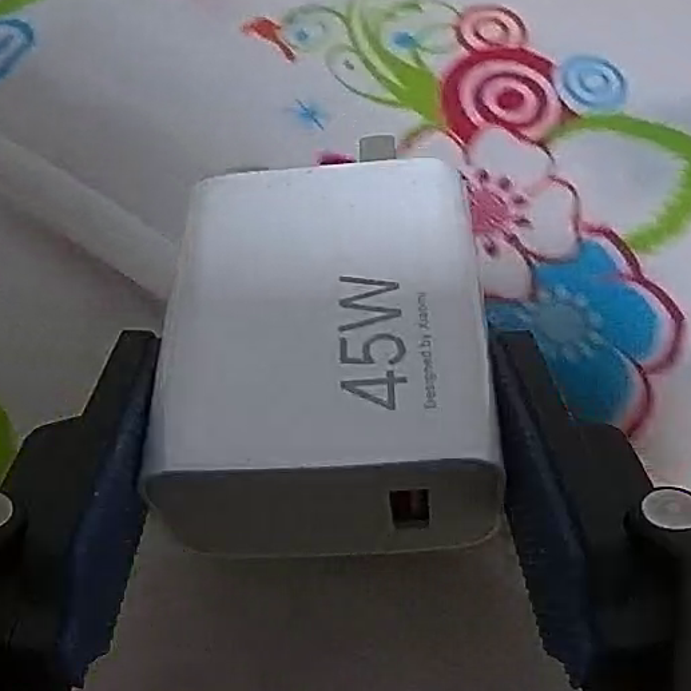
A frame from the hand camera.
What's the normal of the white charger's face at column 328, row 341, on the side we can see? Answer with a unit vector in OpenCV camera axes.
(-0.06, -0.51, -0.86)
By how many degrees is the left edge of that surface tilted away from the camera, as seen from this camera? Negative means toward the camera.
5
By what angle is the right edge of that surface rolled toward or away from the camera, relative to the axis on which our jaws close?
Toward the camera by 5 degrees
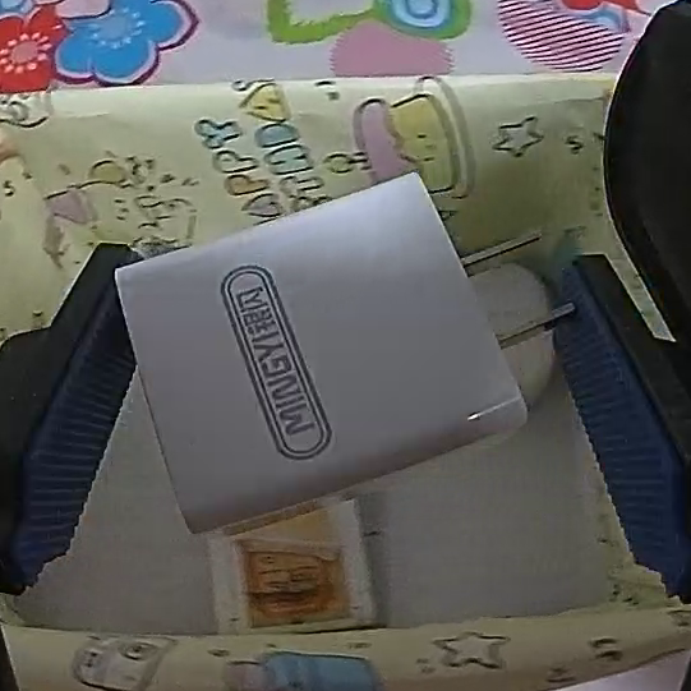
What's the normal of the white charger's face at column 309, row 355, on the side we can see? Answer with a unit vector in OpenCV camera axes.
(0.00, -0.26, -0.97)
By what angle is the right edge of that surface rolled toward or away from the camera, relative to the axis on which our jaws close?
Toward the camera by 1 degree
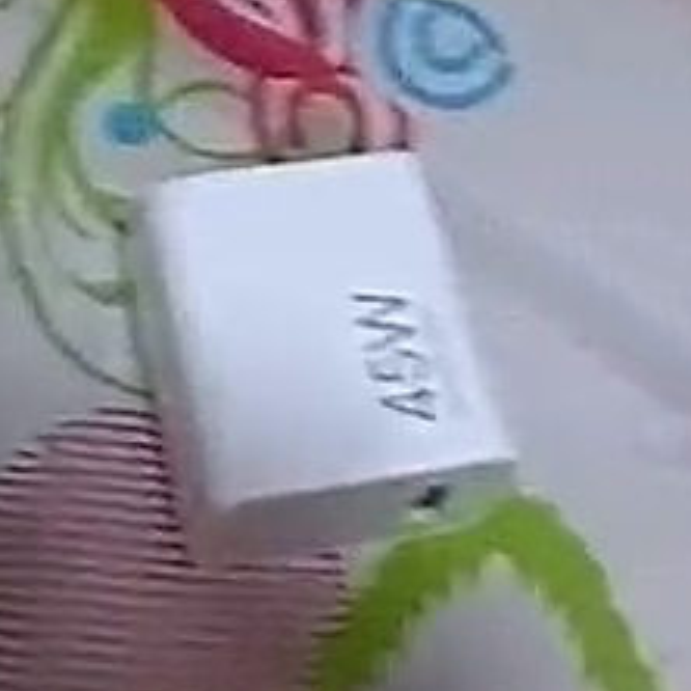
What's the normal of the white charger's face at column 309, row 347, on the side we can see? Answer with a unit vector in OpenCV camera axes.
(0.17, -0.47, -0.87)
